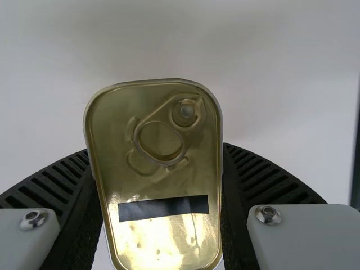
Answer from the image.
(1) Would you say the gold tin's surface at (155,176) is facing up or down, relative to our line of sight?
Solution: down
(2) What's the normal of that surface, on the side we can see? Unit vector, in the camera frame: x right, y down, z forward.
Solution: x=0.07, y=0.16, z=-0.98
